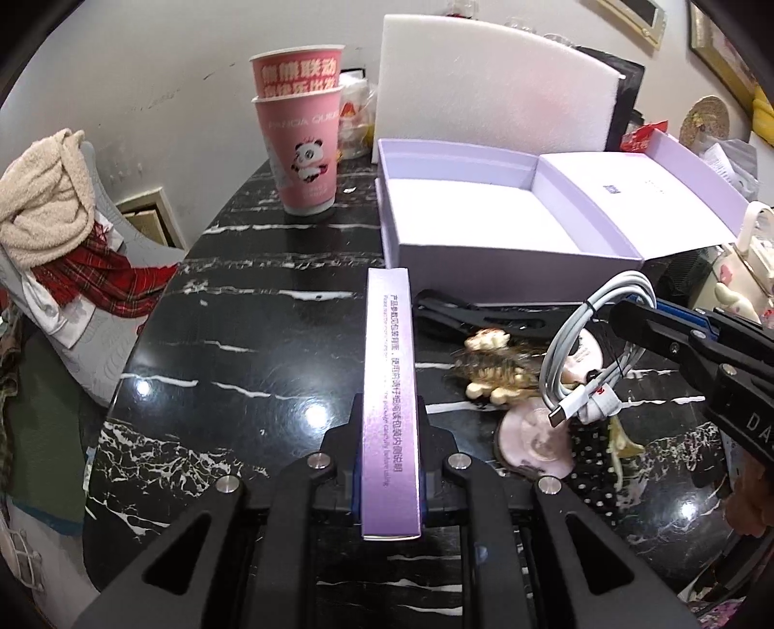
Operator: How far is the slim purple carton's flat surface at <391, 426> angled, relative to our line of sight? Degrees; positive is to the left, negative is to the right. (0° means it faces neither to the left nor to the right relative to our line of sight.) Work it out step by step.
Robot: Normal (right, down, forward): [-0.01, -0.59, -0.81]
Result: 0
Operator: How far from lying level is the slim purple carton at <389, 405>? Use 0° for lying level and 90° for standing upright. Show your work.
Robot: Ends: upper <388, 268>; lower <390, 540>
Axis, lower to upper (right, down, forward): [0.00, -0.81, 0.59]
Up: [0.02, -0.64, -0.77]
Result: 4 degrees
